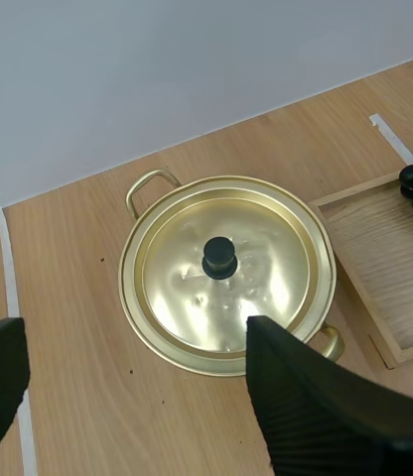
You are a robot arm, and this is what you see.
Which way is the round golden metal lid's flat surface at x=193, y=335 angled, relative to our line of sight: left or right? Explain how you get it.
Normal (right, down, forward): x=-0.13, y=-0.46, z=-0.88
Result: Left
